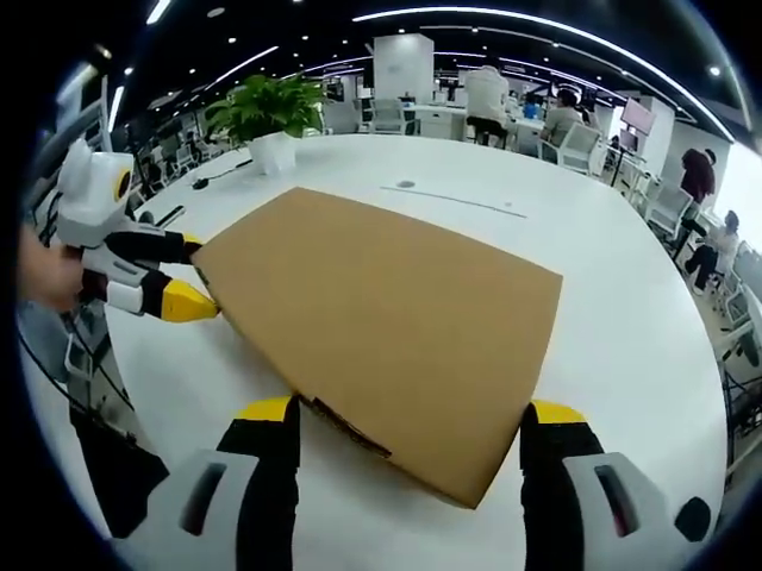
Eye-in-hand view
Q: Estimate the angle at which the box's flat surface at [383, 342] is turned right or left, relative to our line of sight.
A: left by 5°
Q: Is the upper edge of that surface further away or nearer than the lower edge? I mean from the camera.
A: further away
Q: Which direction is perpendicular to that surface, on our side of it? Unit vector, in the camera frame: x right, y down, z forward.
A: (-0.08, -0.69, -0.72)
